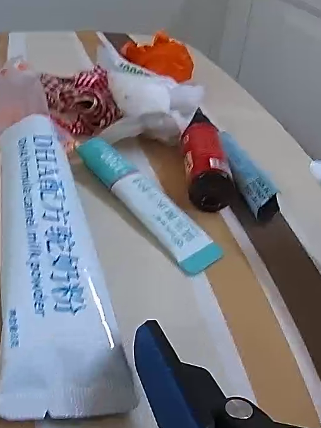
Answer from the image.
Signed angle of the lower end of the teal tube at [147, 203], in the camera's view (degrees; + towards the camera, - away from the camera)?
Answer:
26
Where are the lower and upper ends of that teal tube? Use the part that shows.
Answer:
[208, 270] and [84, 138]
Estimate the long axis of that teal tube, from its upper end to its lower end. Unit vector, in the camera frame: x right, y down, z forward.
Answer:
x=0.64, y=0.67, z=-0.38
